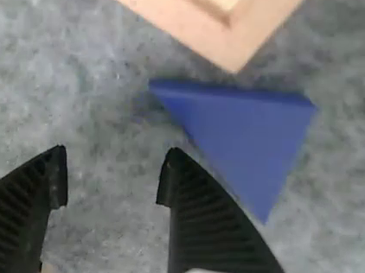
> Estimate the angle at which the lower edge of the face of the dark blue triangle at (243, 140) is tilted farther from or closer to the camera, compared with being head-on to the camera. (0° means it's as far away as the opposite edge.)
farther by 39 degrees
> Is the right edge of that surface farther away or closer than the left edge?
farther away
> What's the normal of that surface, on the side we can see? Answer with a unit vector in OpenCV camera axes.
[0.16, 0.60, -0.78]
